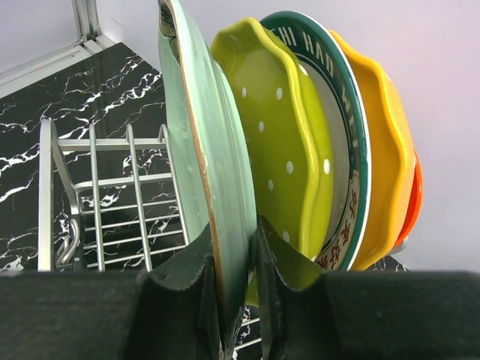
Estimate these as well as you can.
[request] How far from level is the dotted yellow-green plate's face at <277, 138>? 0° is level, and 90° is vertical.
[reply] 88 deg
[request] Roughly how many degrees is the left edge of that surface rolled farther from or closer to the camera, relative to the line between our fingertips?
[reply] 65 deg farther
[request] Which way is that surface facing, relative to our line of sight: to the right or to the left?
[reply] Left
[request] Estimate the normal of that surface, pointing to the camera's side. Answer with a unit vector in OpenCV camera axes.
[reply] (-0.91, 0.04, -0.40)
